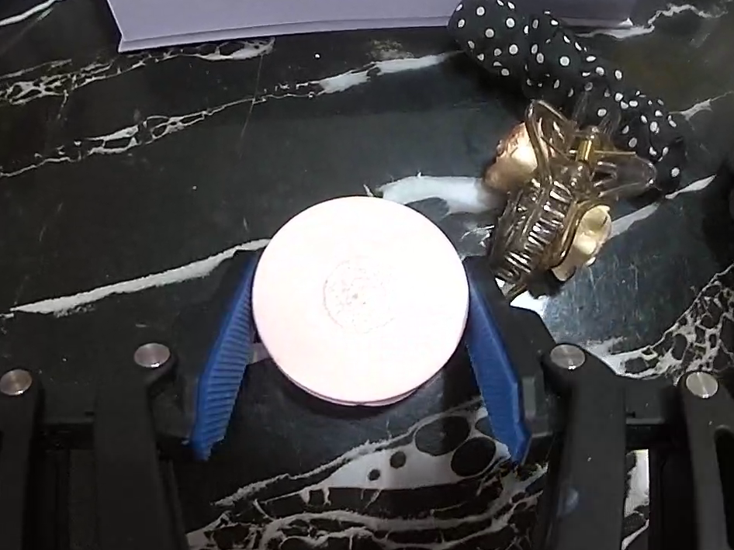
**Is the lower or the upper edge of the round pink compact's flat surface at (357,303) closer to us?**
The lower edge.

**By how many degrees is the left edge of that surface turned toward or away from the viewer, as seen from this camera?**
Toward the viewer by 2°.

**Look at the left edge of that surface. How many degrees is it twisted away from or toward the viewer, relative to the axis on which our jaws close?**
Toward the viewer by 1°.

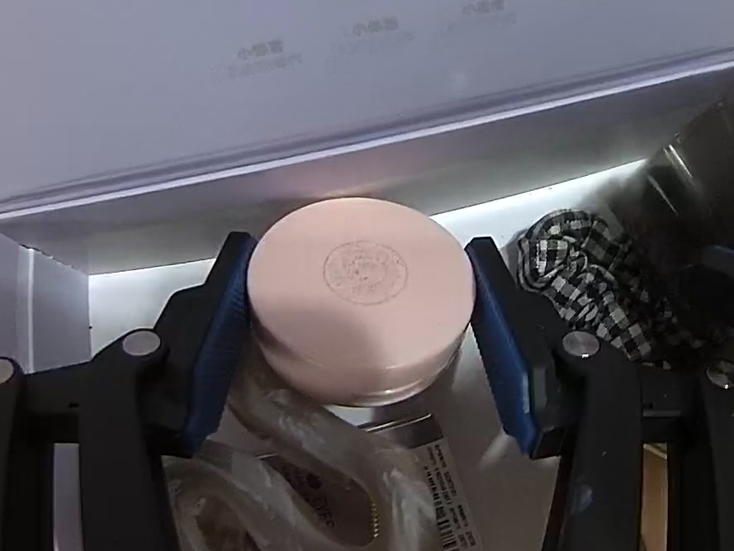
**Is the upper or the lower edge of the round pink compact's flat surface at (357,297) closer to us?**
The lower edge.

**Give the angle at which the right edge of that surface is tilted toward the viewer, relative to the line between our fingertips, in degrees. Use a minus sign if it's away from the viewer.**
-1

